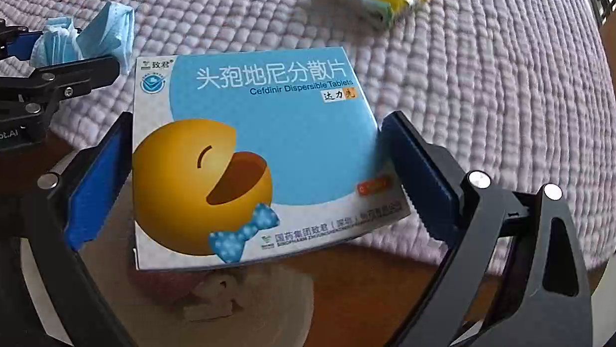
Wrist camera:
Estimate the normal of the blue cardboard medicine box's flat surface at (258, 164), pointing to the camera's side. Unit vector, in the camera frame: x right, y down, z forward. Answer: x=0.26, y=-0.30, z=-0.92
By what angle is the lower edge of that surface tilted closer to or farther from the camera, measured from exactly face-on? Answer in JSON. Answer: {"direction": "closer", "degrees": 19}
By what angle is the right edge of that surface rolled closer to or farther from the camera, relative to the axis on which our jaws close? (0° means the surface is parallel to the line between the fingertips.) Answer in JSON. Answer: {"direction": "farther", "degrees": 8}
